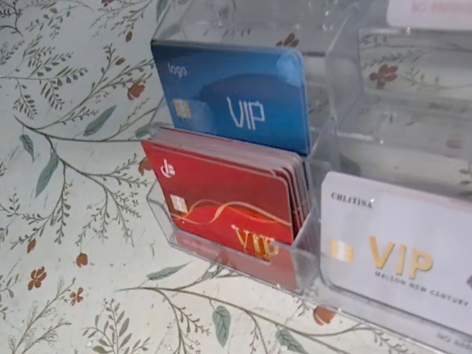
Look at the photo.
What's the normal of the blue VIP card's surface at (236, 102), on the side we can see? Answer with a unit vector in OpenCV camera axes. (-0.64, 0.42, -0.64)
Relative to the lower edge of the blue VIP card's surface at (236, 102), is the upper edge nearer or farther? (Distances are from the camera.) nearer
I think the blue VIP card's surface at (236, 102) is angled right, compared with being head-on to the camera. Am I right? no
